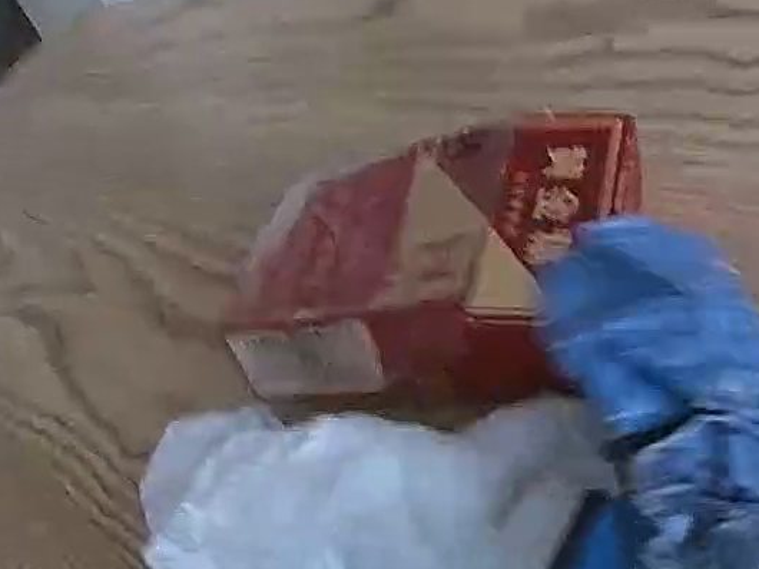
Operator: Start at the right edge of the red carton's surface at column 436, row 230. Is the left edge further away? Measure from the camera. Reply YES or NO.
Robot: YES
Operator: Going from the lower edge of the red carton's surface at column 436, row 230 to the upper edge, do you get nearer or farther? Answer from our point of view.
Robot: farther
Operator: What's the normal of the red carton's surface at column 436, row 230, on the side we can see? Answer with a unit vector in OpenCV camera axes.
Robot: (-0.49, -0.64, -0.60)
